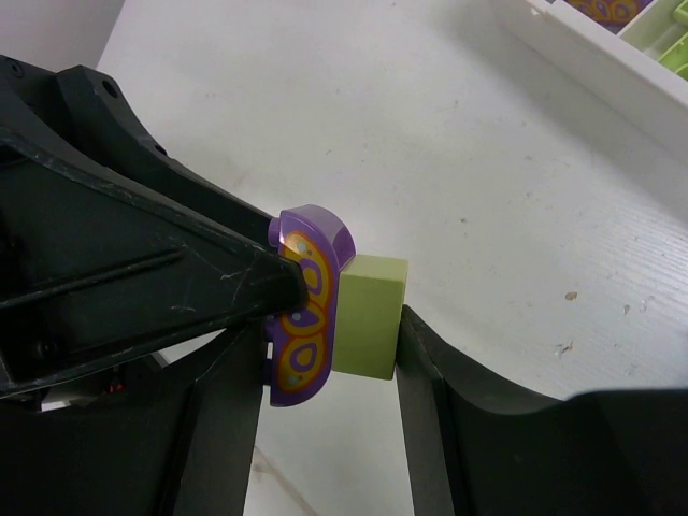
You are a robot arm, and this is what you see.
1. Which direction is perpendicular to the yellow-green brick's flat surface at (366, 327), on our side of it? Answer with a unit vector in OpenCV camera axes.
x=-0.13, y=0.19, z=-0.97
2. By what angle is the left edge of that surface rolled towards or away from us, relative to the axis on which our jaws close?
Away from us by 7 degrees
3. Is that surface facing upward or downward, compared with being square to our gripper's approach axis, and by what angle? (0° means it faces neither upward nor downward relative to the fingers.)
Upward by 39 degrees
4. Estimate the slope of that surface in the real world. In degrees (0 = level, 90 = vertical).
29 degrees
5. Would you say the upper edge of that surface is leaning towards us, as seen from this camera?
Yes
